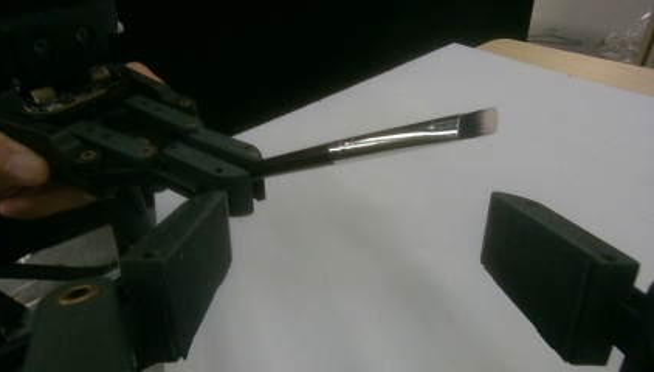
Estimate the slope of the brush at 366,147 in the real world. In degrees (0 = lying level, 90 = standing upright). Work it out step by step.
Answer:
Ends: left 247,171; right 498,120
Axis, right to left (right, down, forward): [-0.78, 0.10, 0.61]
Up: [-0.22, -0.74, -0.63]
Result: 17 deg.
